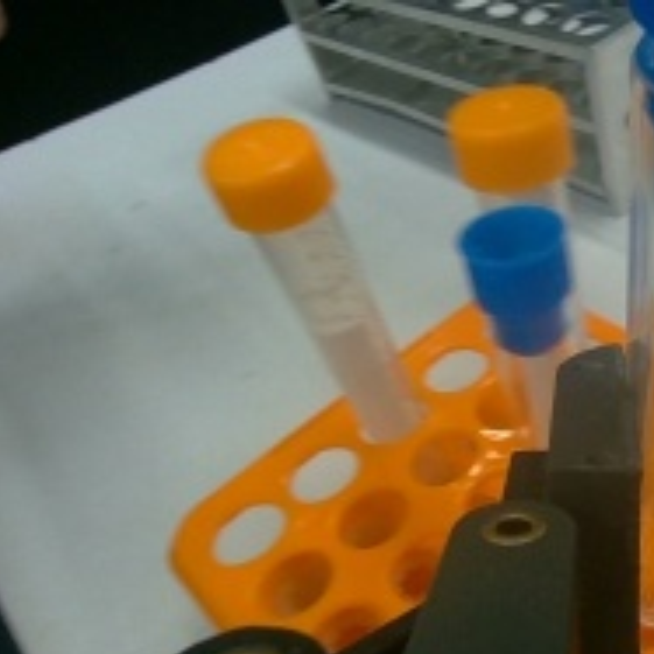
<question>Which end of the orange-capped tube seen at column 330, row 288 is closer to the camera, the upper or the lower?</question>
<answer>upper</answer>
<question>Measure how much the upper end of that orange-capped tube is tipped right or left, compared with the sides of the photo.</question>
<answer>left by 27 deg</answer>
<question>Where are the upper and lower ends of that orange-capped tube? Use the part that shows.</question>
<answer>column 247, row 123 and column 404, row 435</answer>
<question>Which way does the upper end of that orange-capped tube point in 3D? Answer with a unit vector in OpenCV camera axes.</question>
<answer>x=-0.33, y=-0.66, z=-0.67</answer>
